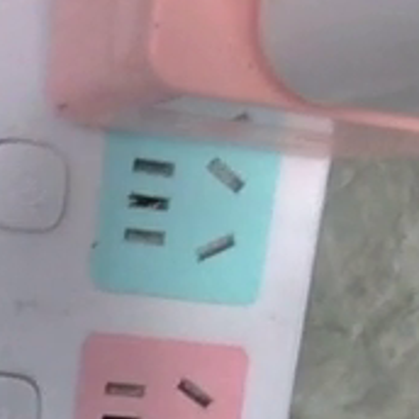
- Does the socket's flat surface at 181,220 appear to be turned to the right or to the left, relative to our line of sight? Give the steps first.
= Normal (right, down, forward): (0.33, 0.02, -0.95)
Result: right
